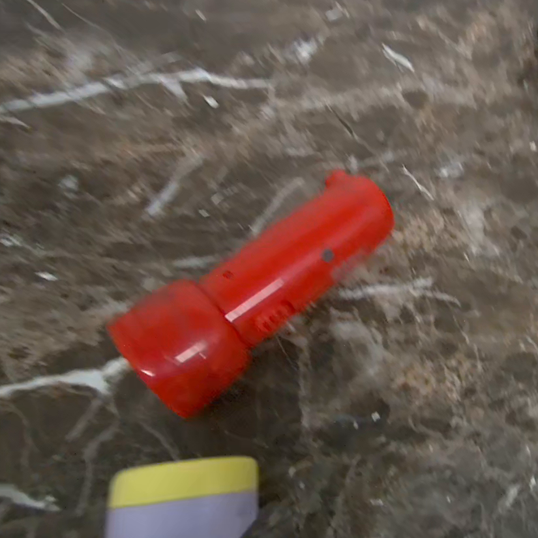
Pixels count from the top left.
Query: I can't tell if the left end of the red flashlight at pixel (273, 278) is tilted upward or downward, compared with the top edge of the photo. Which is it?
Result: Downward.
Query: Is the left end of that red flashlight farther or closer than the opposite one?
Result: Closer.
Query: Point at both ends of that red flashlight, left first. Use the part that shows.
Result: (145, 383) and (381, 190)
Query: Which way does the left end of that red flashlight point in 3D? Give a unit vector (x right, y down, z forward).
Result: [-0.76, 0.61, -0.22]
